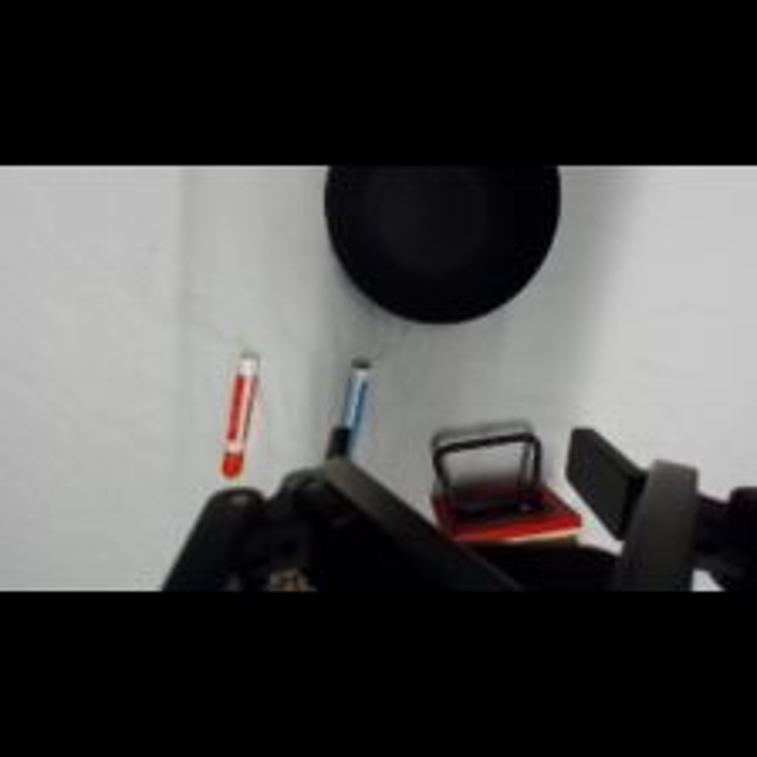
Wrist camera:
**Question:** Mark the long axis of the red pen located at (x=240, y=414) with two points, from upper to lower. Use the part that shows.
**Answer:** (x=251, y=353) and (x=229, y=478)

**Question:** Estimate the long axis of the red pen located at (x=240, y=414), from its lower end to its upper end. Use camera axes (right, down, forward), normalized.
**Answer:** x=0.22, y=-0.97, z=-0.13

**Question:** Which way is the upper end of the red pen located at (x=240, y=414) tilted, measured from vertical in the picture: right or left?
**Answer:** right

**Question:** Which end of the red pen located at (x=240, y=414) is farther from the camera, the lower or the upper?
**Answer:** lower

